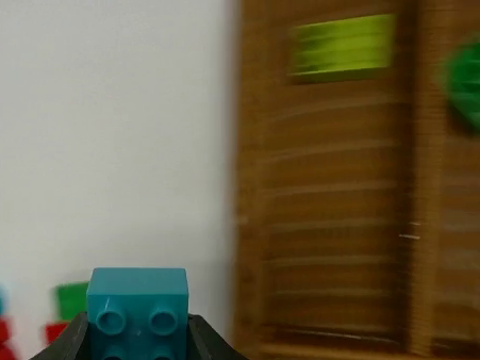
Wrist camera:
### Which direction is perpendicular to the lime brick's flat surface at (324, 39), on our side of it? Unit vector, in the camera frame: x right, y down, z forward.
[-0.21, -0.09, -0.97]

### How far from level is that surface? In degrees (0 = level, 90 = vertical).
3°

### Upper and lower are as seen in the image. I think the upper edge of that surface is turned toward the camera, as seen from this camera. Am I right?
no

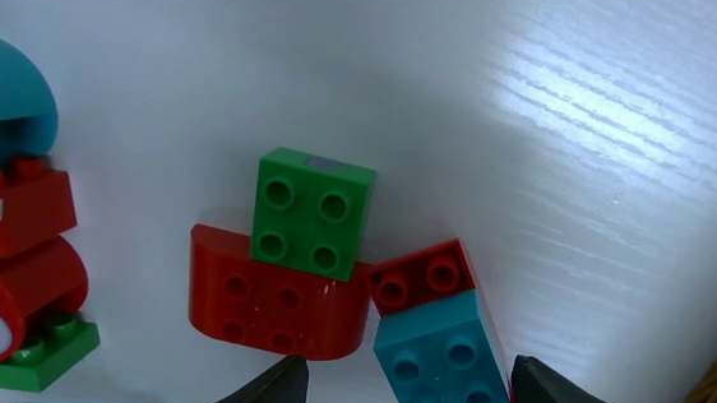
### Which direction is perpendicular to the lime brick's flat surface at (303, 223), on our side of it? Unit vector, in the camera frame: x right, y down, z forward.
[-0.13, 0.23, -0.96]

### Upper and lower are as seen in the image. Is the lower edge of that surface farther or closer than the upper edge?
farther

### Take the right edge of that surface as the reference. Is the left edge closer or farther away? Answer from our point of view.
farther away

